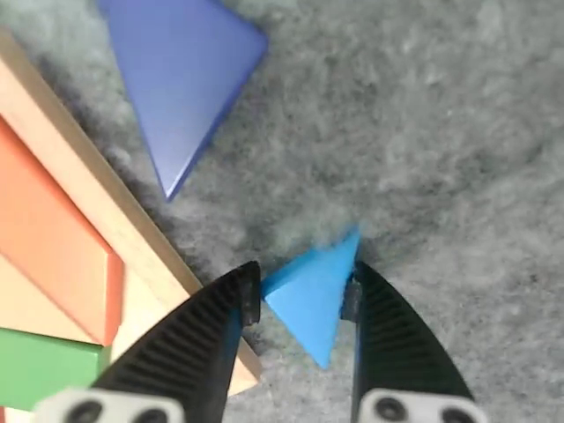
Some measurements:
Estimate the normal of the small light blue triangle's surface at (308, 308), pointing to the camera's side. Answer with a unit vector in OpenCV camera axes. [-0.03, 0.35, -0.94]
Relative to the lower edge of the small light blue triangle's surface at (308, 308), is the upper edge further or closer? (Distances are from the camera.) Closer
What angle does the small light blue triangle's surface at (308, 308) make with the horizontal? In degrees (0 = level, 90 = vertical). 6 degrees
